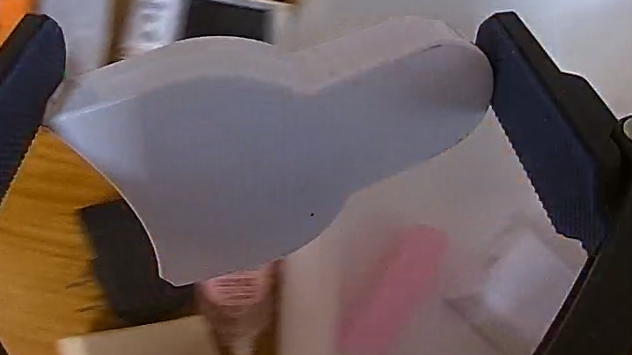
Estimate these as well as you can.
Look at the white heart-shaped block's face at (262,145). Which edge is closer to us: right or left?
the left edge

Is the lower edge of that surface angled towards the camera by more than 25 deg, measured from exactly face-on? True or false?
false

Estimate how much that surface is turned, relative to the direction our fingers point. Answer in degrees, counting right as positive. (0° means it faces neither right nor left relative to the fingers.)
8

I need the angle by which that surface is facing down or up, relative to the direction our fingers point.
5 deg up

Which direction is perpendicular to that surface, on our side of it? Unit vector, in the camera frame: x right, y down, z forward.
(0.22, 0.68, -0.70)

